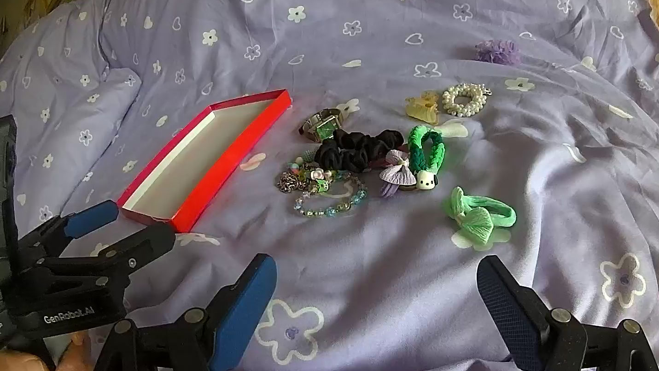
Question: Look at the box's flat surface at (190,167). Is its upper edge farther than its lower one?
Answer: Yep

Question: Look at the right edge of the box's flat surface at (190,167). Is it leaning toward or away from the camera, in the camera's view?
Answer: Toward

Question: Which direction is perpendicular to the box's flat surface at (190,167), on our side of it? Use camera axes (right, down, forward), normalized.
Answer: (-0.29, -0.71, -0.64)

